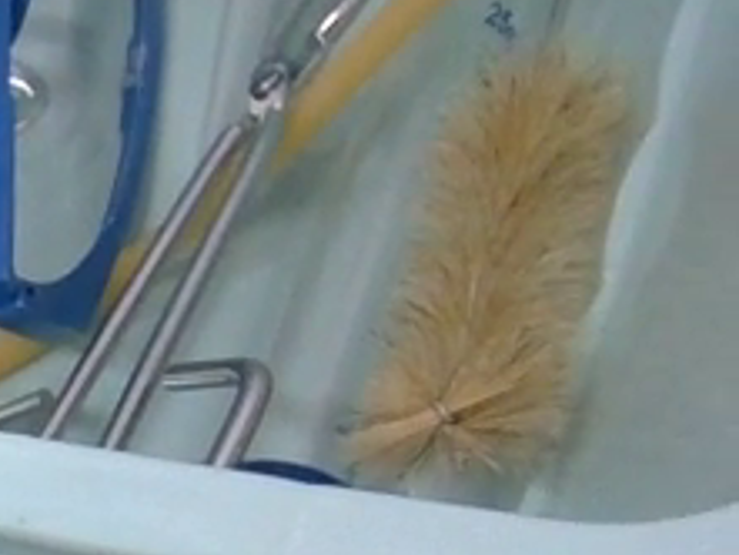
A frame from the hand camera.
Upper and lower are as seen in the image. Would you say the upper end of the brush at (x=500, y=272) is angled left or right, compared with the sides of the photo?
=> right
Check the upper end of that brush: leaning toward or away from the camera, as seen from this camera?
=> away from the camera
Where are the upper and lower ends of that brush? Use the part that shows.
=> (x=562, y=40) and (x=446, y=480)
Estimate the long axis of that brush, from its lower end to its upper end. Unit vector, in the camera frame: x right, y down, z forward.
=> (0.12, -0.67, 0.73)
